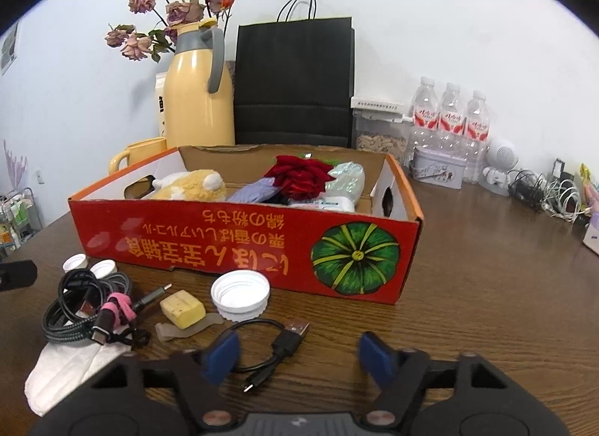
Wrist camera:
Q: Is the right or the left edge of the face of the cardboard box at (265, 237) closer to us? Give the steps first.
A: Normal (right, down, forward): (-0.20, 0.44, -0.88)
Result: right
